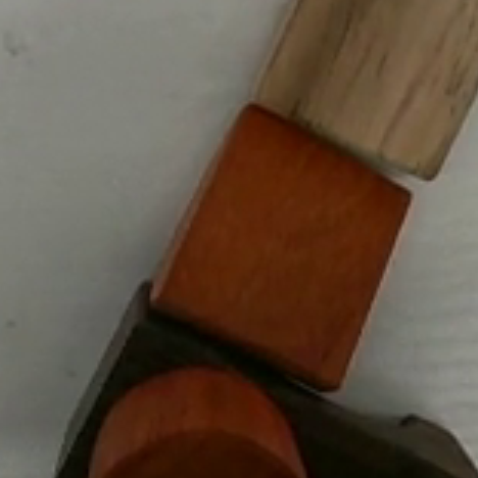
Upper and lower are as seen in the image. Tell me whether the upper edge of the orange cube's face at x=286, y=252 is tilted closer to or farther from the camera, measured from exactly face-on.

farther

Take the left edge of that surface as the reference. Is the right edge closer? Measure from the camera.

no

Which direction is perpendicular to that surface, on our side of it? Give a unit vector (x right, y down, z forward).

x=0.28, y=-0.30, z=-0.91

